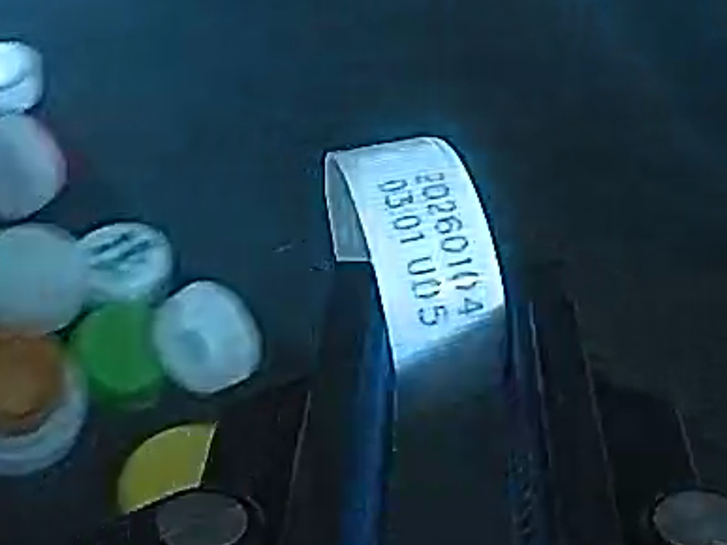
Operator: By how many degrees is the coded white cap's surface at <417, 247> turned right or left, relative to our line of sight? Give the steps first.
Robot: Normal (right, down, forward): [-0.01, -0.46, -0.89]
Result: right by 2 degrees
